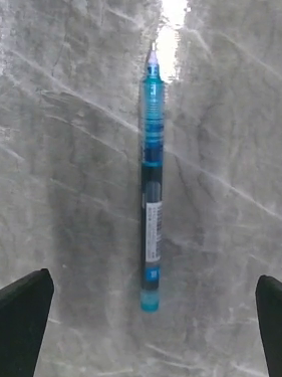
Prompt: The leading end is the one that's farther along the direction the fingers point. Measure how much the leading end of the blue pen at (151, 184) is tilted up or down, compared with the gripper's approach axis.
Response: Up by 65°.

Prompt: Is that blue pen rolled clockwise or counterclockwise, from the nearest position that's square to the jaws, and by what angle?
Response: Clockwise by 2°.

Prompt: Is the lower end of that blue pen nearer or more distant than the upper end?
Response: More distant.

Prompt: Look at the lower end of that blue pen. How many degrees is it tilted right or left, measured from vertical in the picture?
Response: Left by 1°.

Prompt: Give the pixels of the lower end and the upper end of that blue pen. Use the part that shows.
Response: (149, 311) and (154, 48)

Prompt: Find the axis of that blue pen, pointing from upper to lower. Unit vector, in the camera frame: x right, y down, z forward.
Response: x=-0.01, y=0.95, z=0.32

